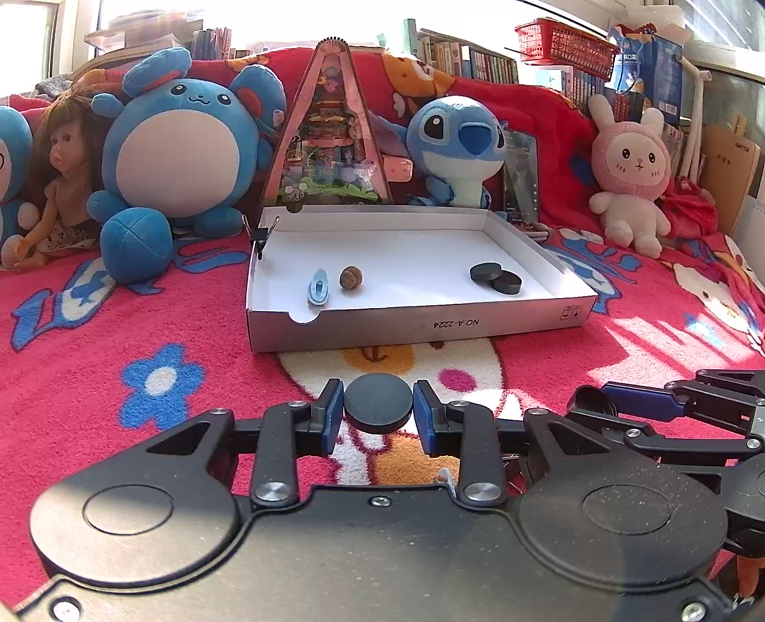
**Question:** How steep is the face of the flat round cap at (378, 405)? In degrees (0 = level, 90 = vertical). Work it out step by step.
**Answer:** Normal (right, down, forward): [0.02, -0.73, -0.68]
Up: [0.10, -0.82, -0.57]
Result: 9 degrees.

